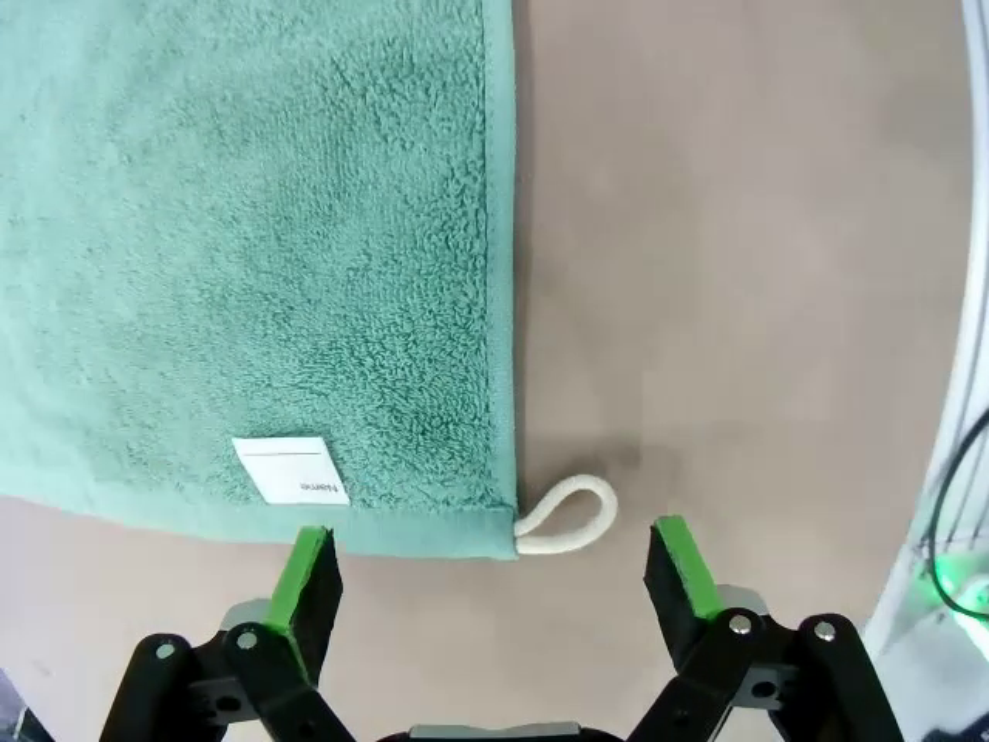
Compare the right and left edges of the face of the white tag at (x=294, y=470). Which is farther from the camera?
The left edge.

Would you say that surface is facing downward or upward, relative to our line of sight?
Downward.

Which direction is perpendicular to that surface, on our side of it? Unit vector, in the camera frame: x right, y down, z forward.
[-0.11, 0.33, -0.94]

